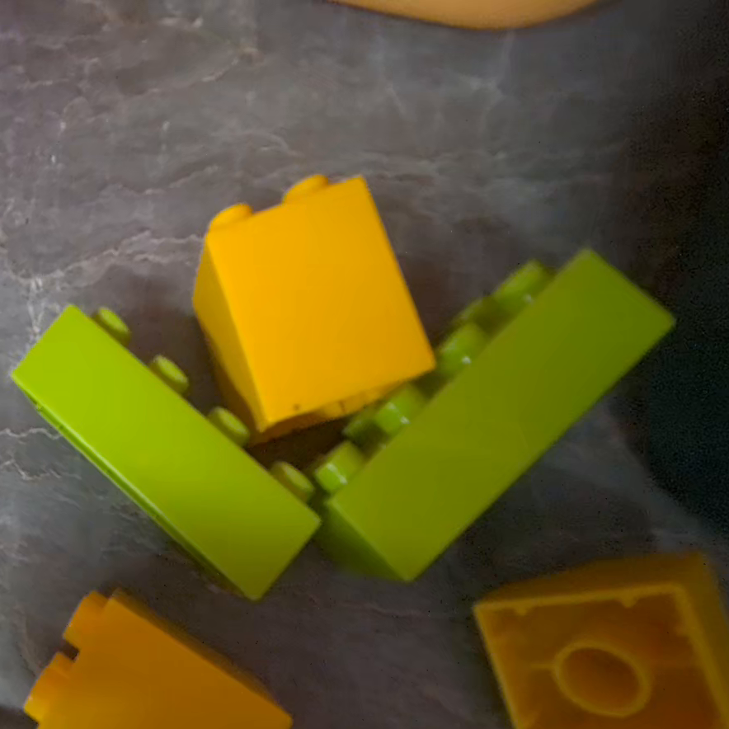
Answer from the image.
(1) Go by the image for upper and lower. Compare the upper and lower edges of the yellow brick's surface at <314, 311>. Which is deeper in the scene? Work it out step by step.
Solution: Normal (right, down, forward): x=0.33, y=-0.27, z=-0.90
Result: upper
